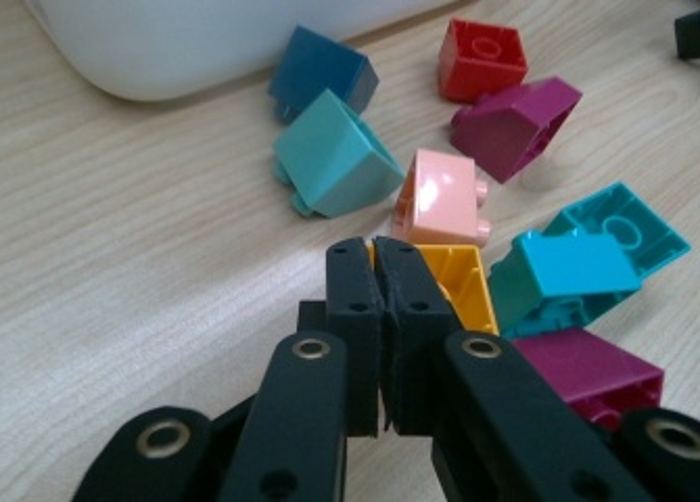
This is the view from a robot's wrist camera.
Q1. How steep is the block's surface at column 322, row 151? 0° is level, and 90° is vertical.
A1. 44°

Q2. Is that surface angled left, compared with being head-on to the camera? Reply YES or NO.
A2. YES

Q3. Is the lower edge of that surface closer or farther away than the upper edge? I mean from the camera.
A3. Closer

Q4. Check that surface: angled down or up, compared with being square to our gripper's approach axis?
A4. Up

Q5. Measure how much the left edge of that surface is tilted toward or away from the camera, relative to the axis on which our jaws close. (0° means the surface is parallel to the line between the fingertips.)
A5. Away by 31°

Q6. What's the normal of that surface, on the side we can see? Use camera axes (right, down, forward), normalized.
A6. x=-0.47, y=-0.14, z=-0.87

